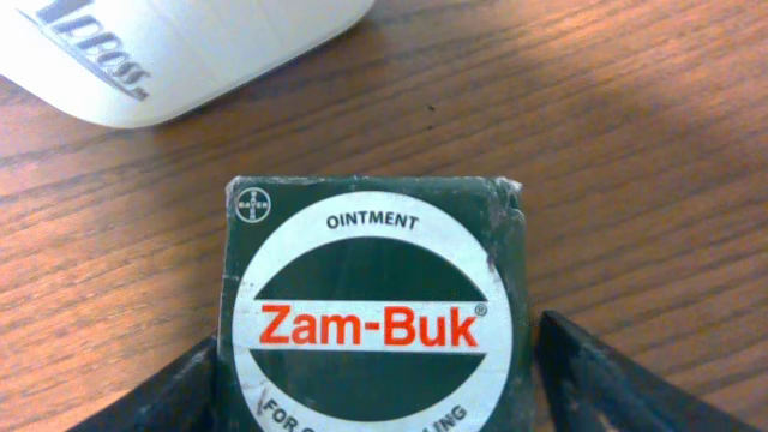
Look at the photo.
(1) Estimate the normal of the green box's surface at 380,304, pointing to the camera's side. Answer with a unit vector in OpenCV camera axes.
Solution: x=-0.03, y=-0.15, z=-0.99
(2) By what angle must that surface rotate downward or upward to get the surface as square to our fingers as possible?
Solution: turn it 34° down
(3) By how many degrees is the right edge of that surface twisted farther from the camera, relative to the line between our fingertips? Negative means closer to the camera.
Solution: -2
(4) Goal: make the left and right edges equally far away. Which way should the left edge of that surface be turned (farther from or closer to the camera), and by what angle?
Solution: turn it 2° closer to the camera
